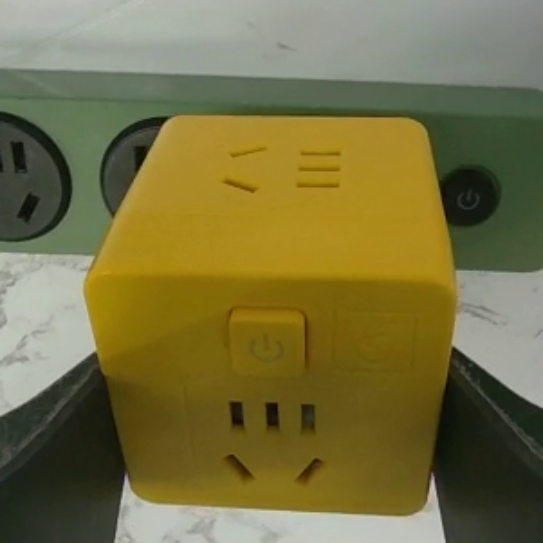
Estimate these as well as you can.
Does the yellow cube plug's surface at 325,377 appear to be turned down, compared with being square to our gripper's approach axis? no
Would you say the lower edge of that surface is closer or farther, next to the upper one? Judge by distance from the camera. farther
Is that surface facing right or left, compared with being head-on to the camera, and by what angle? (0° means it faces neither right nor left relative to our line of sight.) 2° left
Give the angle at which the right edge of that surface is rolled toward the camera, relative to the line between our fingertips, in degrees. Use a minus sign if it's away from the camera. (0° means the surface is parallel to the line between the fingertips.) 4
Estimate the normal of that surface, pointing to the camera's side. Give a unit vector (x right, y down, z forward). [-0.08, 0.54, -0.84]
